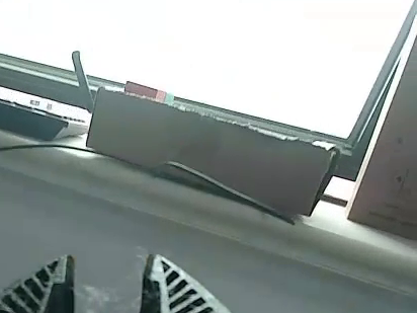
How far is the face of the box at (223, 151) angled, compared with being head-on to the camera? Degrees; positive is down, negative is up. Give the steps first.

Normal (right, down, forward): x=-0.18, y=0.17, z=-0.97
Result: 9

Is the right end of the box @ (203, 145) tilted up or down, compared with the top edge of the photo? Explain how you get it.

Ends: right (327, 182); left (91, 112)
Result: Down.

